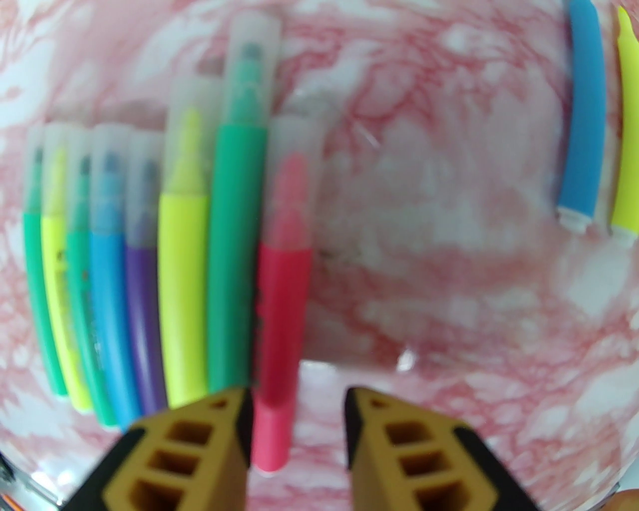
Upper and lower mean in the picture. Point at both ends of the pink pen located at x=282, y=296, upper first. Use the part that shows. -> x=298, y=115 and x=269, y=473
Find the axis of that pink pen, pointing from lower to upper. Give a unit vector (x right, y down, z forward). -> (0.10, -0.98, -0.18)
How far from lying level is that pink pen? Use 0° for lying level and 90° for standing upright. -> 4°
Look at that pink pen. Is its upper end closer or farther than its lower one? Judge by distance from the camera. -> closer
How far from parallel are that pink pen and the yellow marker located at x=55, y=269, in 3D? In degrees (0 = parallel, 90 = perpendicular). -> 1°
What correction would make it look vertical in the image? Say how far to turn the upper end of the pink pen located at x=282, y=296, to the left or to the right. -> turn it 5° left
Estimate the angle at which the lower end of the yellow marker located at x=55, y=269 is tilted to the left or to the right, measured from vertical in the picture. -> 5° right
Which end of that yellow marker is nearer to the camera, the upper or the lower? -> upper
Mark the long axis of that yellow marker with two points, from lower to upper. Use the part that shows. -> x=84, y=411 and x=59, y=123
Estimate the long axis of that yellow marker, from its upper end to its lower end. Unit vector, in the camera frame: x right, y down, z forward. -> (-0.08, 0.98, 0.18)
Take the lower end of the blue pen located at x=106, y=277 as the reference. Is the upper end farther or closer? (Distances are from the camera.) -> closer
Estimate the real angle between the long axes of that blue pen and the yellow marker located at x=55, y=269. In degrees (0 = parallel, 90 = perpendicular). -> 1°
